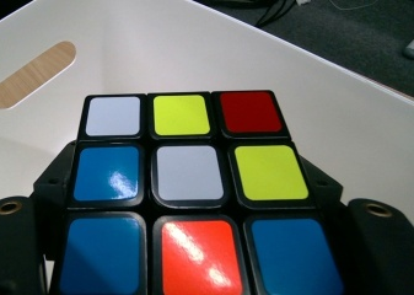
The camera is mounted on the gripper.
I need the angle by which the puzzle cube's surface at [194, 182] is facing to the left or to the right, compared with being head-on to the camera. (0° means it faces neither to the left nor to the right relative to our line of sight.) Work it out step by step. Normal (right, down, forward): x=0.16, y=-0.61, z=-0.78
Result: 9 degrees right
